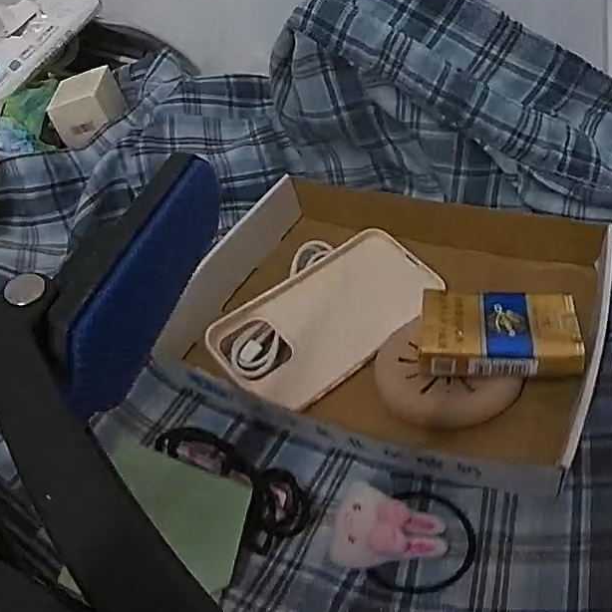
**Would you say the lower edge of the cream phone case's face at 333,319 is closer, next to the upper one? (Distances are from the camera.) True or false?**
True

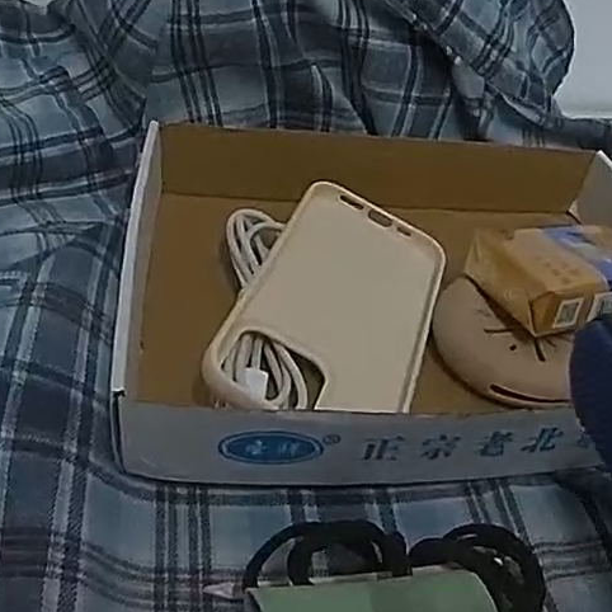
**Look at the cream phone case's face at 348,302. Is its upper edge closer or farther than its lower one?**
Farther

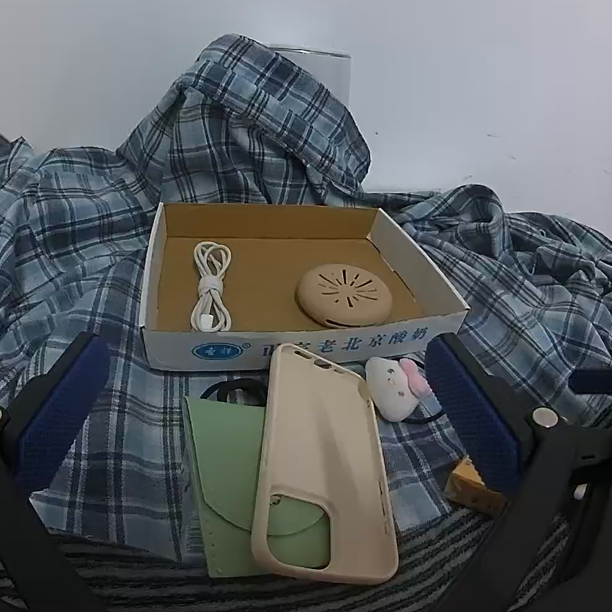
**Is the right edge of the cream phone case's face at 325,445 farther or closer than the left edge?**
Farther

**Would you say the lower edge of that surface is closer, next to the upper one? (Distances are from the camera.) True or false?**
True

